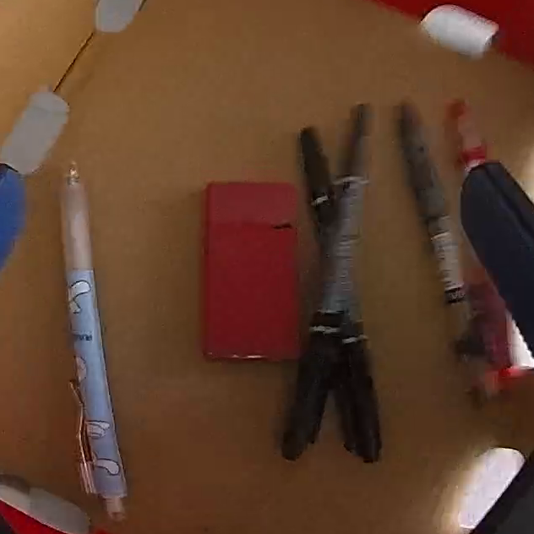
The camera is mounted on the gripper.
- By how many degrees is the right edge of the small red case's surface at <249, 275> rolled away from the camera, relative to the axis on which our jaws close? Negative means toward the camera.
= 7
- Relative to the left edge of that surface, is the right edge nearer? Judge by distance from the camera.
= no
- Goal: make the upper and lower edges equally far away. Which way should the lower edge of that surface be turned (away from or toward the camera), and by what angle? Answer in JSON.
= {"turn": "away", "degrees": 5}
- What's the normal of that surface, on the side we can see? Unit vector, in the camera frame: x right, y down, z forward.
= [0.17, -0.10, -0.98]
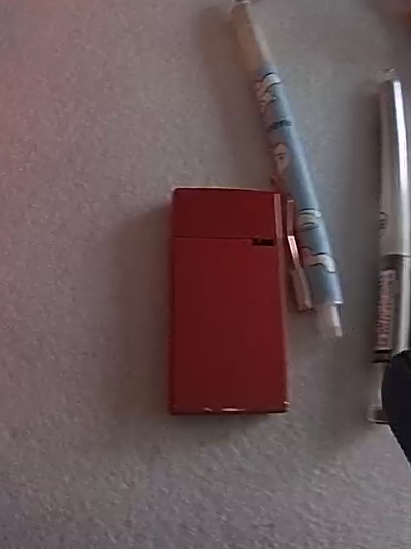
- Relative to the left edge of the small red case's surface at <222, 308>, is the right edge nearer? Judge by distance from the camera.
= no
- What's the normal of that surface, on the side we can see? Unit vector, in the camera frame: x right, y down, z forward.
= [0.11, -0.25, -0.96]
